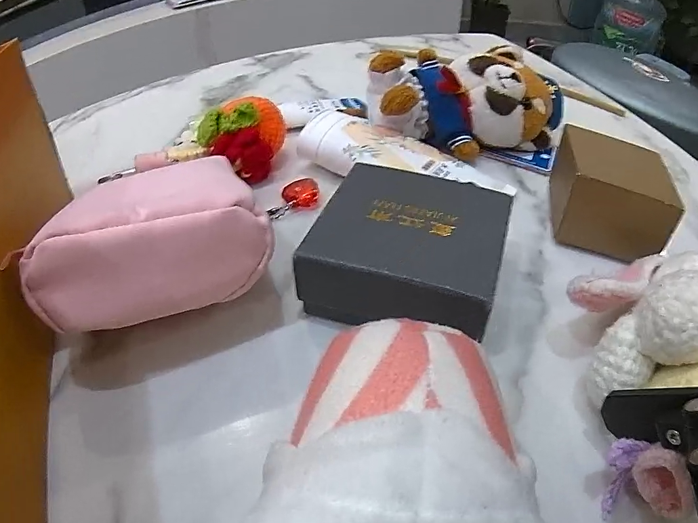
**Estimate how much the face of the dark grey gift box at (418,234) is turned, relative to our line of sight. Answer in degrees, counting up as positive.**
52

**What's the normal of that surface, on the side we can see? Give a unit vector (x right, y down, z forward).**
x=0.00, y=-0.75, z=-0.66

